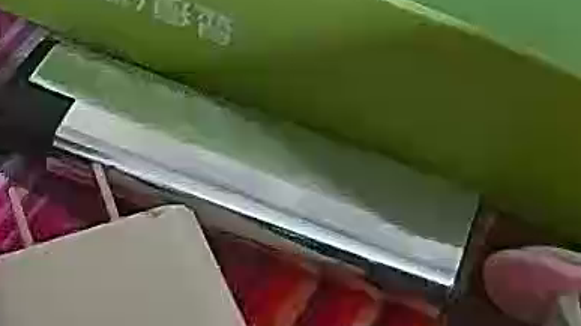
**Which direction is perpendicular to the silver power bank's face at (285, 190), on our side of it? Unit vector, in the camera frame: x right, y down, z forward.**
(0.10, -0.60, -0.79)

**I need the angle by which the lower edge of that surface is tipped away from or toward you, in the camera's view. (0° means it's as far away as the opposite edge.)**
toward me by 35 deg

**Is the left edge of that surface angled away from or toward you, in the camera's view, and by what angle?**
toward me by 7 deg

